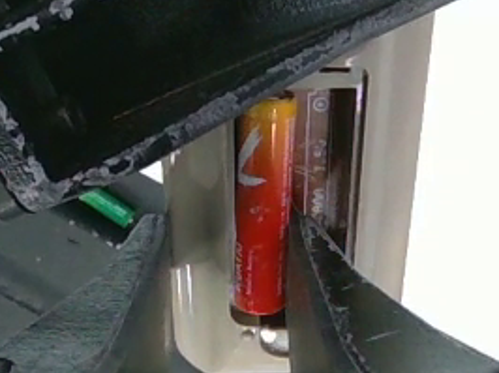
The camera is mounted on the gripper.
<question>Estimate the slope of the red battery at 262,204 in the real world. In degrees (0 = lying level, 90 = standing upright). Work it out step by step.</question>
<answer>Ends: upper 266,95; lower 257,315
Axis, lower to upper (right, down, forward): (0.03, -0.91, -0.42)
Up: (-0.18, 0.33, -0.93)
Result: 4°</answer>
